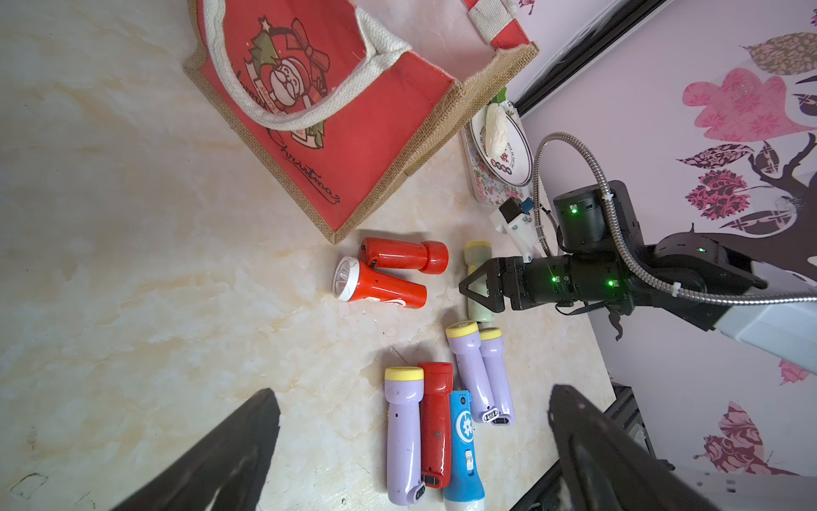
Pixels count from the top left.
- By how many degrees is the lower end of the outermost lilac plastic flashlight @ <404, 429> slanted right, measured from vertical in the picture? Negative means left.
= 1
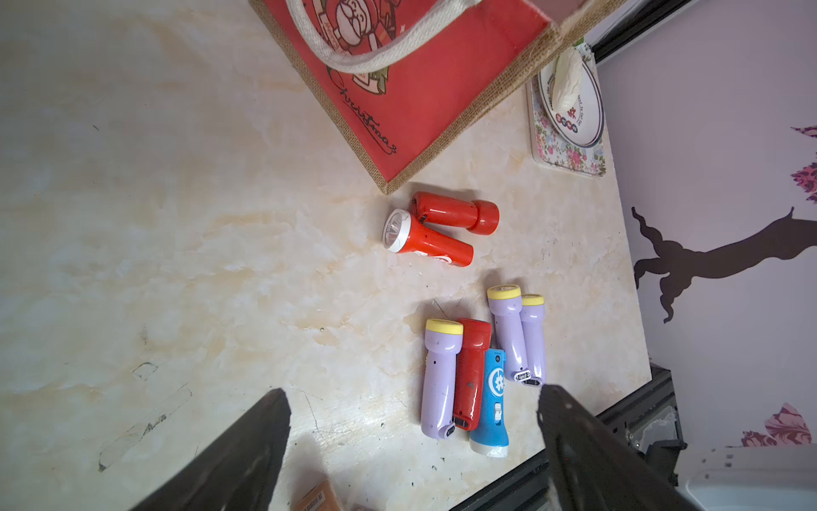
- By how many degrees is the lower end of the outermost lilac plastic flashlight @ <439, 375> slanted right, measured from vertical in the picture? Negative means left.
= -4
